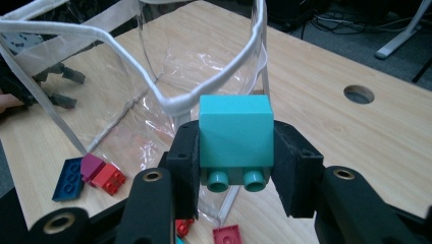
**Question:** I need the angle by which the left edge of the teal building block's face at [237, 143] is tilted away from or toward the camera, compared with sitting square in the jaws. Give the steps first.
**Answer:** Normal (right, down, forward): x=0.02, y=0.01, z=-1.00
Line between the fingertips: x=1.00, y=0.01, z=0.01
Result: Toward by 1°.

